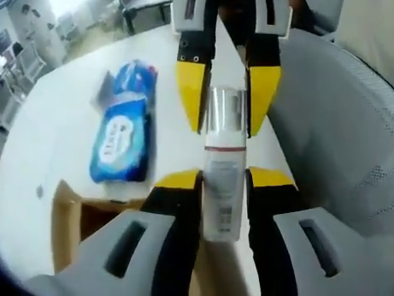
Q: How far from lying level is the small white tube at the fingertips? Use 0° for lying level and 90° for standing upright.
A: 34 degrees
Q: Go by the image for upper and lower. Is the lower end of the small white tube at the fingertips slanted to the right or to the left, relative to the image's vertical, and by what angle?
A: left by 2 degrees
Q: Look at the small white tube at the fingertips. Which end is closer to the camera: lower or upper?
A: upper
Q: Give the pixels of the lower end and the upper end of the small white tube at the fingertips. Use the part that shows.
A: (221,241) and (227,88)
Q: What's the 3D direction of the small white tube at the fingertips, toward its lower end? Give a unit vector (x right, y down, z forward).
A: [-0.04, 0.99, 0.14]
